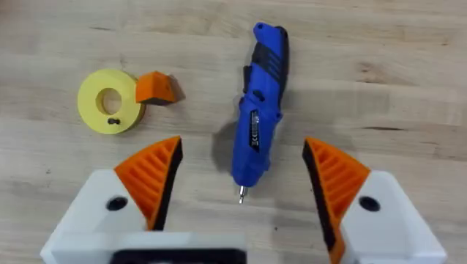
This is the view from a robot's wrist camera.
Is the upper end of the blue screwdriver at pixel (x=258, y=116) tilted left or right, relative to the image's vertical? Right.
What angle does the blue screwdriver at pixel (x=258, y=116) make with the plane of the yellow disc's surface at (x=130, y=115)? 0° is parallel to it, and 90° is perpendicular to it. 2 degrees.
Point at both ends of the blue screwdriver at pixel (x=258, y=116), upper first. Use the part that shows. (x=278, y=25) and (x=240, y=203)
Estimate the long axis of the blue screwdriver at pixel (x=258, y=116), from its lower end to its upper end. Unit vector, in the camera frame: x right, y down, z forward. (0.20, -0.98, -0.03)
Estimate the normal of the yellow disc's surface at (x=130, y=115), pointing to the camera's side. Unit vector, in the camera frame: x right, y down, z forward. (-0.08, 0.05, -1.00)
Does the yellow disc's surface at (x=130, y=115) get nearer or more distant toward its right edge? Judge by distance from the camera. Nearer.
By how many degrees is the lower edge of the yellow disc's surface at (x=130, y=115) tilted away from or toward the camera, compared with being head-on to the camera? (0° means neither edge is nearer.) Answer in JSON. {"direction": "none", "degrees": 0}
